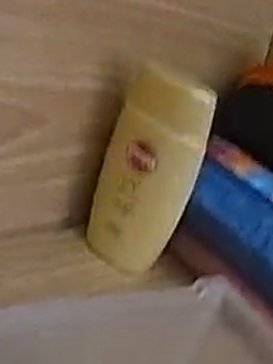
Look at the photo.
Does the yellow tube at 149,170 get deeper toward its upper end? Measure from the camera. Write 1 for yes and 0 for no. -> 0
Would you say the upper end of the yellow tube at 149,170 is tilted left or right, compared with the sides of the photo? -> Right.
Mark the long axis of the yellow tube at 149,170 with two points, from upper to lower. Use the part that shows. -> 175,71 and 117,269
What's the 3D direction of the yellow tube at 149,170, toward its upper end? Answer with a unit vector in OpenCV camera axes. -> x=0.32, y=-0.90, z=-0.31
